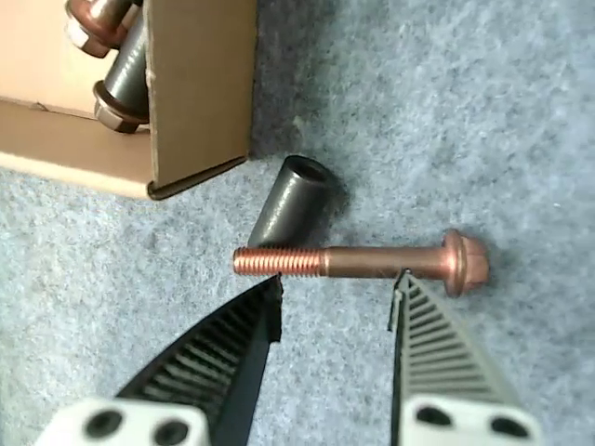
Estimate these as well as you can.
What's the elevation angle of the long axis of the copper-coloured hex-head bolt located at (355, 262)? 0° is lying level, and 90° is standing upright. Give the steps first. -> Ends: right (488, 262); left (233, 262)
Axis, left to right (right, down, forward): x=0.98, y=-0.02, z=-0.20
Up: x=-0.36, y=0.34, z=-0.87
Result: 11 degrees
